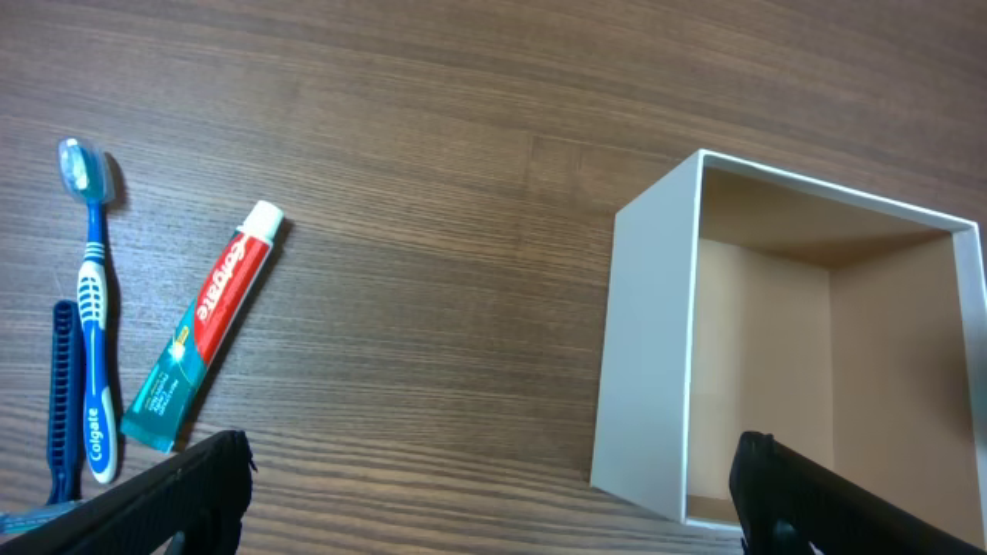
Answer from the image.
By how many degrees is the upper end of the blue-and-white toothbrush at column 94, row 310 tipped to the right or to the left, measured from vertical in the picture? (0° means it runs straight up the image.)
Left by 1°.
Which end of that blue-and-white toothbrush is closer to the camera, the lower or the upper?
Lower.
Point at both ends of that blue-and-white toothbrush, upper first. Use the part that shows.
column 90, row 140 and column 99, row 484
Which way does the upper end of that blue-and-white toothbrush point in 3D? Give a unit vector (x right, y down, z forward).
[-0.18, -0.96, 0.19]
